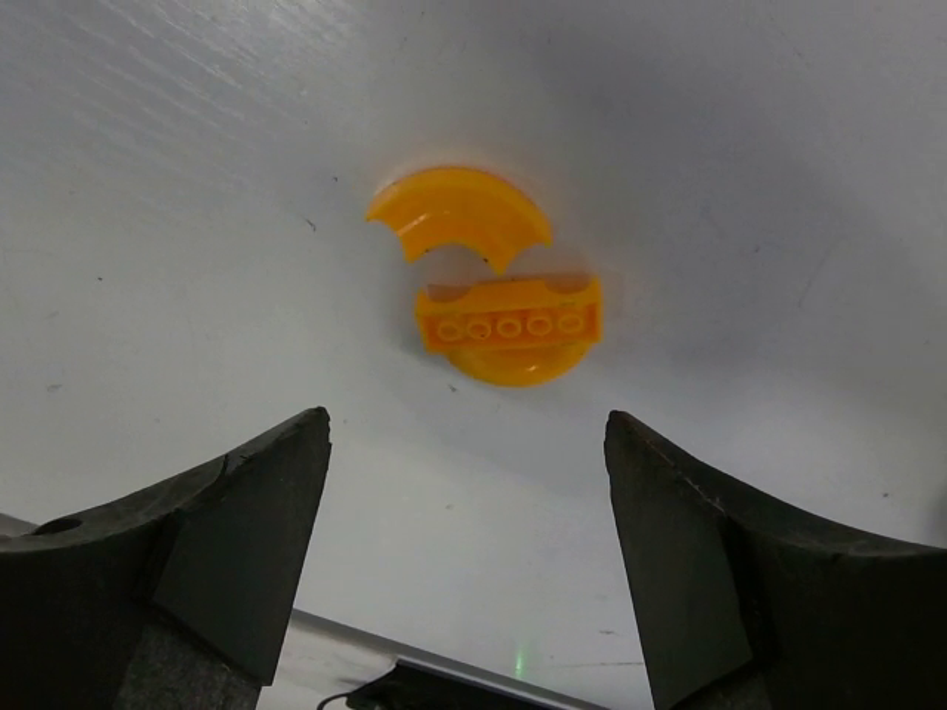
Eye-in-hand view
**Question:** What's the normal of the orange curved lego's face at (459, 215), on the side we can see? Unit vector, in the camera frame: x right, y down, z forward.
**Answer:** x=-0.04, y=0.61, z=-0.79

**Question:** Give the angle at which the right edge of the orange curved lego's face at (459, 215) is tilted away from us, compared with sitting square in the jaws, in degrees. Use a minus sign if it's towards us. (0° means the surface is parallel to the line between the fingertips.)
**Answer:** -1

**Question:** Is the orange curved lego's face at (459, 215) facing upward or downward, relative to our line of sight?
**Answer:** Down.

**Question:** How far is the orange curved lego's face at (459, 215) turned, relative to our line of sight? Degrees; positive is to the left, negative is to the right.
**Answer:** 4

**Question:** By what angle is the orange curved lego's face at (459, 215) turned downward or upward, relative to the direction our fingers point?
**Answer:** 13 degrees up.

